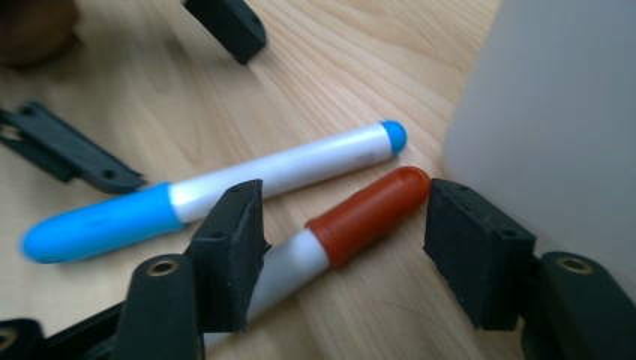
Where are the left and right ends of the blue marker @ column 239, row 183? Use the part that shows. column 23, row 249 and column 405, row 132
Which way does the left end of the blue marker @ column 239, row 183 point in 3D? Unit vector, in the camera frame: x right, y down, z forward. x=-0.93, y=0.30, z=-0.22
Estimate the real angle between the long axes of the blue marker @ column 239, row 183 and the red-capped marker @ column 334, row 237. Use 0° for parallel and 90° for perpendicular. 14°.
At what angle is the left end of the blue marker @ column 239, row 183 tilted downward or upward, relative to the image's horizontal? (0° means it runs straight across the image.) 17° down.
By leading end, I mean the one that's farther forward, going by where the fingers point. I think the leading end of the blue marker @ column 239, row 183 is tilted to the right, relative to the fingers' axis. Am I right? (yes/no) Yes.
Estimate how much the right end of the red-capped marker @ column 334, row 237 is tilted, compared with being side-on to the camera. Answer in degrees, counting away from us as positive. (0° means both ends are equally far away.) 11
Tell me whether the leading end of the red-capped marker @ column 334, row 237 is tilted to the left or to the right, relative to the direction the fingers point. Right.
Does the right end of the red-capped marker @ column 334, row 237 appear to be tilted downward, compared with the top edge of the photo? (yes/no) No.
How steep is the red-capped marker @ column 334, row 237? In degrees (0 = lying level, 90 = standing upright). 6°.
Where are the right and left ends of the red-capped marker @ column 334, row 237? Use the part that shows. column 426, row 174 and column 238, row 303
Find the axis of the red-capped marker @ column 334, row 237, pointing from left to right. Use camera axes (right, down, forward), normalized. x=0.83, y=-0.52, z=0.22
